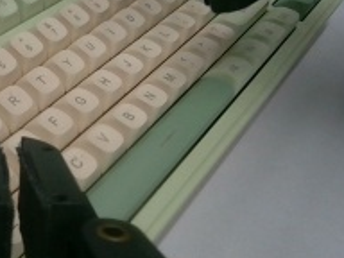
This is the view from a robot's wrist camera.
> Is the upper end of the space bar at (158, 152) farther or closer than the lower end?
farther
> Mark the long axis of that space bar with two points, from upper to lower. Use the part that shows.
(222, 79) and (100, 216)
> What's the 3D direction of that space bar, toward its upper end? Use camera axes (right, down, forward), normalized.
[0.41, -0.51, 0.75]
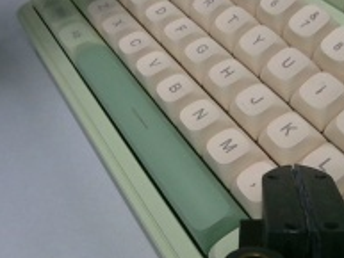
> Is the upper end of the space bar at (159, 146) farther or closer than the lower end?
farther
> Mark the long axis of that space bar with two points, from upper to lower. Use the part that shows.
(84, 44) and (227, 237)
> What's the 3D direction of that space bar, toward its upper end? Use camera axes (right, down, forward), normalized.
[-0.45, -0.58, 0.68]
